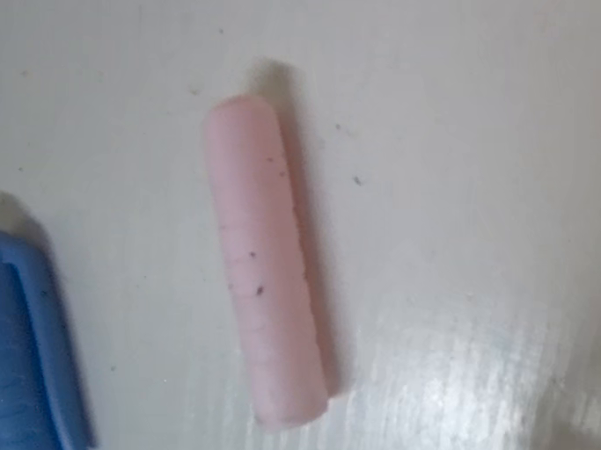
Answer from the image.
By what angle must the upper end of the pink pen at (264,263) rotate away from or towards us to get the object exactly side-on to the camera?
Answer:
Turn it 6 degrees away from us.
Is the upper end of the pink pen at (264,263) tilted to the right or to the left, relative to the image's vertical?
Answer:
To the left.
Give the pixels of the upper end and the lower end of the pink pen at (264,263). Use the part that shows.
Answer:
(233,95) and (294,426)
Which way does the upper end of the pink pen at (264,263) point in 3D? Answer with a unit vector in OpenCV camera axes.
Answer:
[-0.16, -0.99, -0.05]
